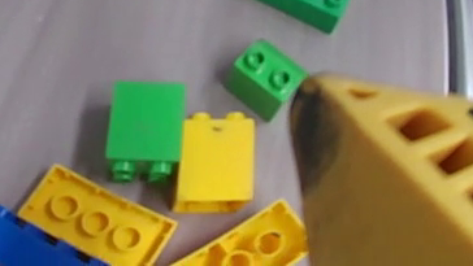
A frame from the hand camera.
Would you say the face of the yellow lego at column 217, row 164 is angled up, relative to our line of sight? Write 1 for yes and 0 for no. 1
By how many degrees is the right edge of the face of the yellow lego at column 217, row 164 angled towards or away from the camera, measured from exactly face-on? 8 degrees away
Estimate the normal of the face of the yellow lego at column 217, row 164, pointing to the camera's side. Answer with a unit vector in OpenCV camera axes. [0.16, -0.30, -0.94]
